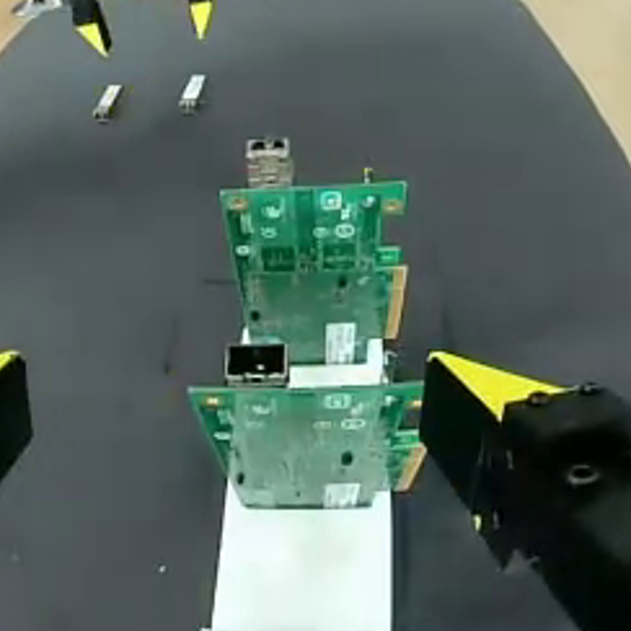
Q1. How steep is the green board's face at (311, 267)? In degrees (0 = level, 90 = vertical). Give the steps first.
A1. Normal (right, down, forward): (0.02, 0.81, -0.59)
Up: (-0.03, -0.56, -0.83)
Result: 88°

